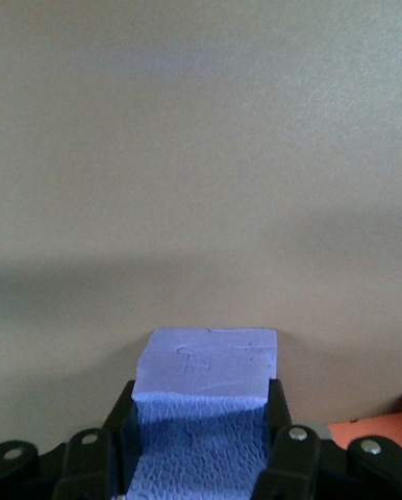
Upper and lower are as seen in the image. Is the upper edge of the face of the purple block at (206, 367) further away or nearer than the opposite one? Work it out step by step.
Normal (right, down, forward): [0.00, -0.98, -0.22]
Result: further away
